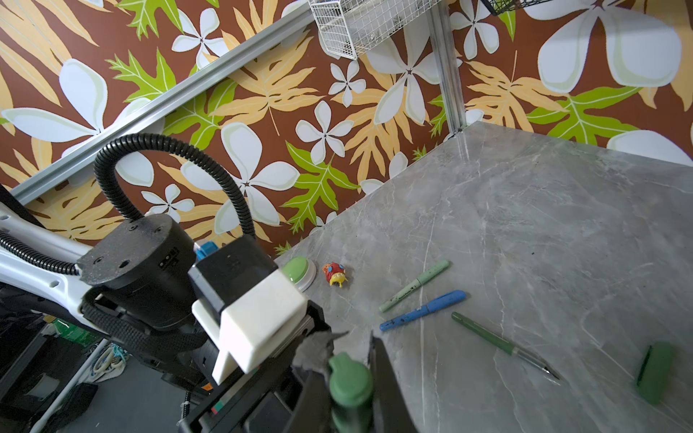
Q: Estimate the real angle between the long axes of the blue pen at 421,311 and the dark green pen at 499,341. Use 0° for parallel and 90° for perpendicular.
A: 55 deg.
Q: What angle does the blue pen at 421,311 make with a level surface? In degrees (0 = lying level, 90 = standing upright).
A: 1 deg.
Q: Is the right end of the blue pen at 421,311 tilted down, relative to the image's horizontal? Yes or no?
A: No.
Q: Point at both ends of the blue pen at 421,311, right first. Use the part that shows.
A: 465,292 and 380,329
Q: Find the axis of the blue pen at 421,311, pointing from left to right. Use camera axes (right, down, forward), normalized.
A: x=0.88, y=-0.44, z=-0.17
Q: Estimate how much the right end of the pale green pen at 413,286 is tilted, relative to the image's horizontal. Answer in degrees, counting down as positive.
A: -36
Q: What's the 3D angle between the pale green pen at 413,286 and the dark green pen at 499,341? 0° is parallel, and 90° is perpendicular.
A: 68 deg.
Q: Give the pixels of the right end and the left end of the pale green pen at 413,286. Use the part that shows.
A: 448,260 and 380,310
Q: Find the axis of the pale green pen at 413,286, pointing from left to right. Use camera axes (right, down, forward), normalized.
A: x=0.83, y=-0.56, z=0.02
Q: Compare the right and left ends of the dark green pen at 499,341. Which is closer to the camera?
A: Right.
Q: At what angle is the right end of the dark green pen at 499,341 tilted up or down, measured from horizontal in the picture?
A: Down by 30 deg.
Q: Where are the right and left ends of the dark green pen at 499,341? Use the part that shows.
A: 560,376 and 451,314
